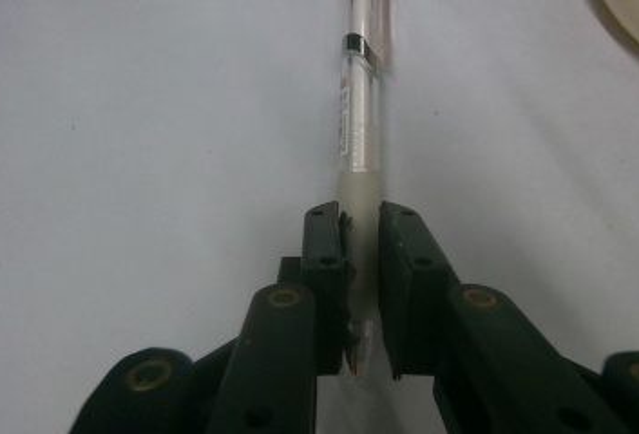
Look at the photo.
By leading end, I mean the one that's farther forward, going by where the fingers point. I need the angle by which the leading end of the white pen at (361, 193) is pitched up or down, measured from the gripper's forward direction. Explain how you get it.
Ends: upper (359, 0); lower (363, 377)
Axis, lower to upper (right, down, forward): (0.00, -0.99, 0.11)
Fingers: (0.00, -0.31, 0.95)
Result: 66° up
